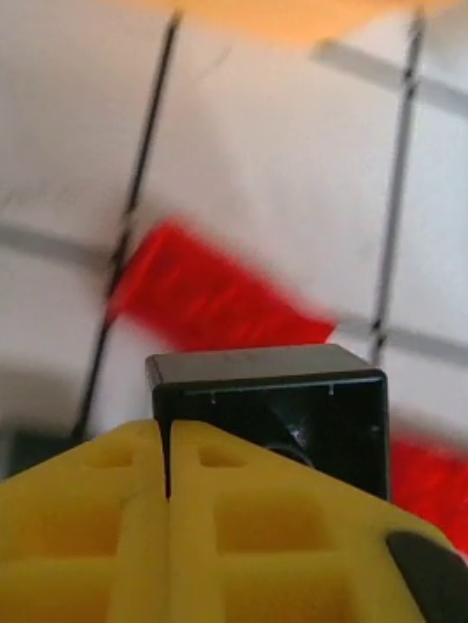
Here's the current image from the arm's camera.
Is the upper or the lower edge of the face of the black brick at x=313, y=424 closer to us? Upper.
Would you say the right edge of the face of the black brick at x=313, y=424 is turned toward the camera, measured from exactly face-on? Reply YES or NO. NO
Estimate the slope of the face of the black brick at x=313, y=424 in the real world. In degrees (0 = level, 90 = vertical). 17°.
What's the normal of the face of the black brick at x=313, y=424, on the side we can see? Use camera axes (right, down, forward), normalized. x=0.35, y=0.26, z=-0.90
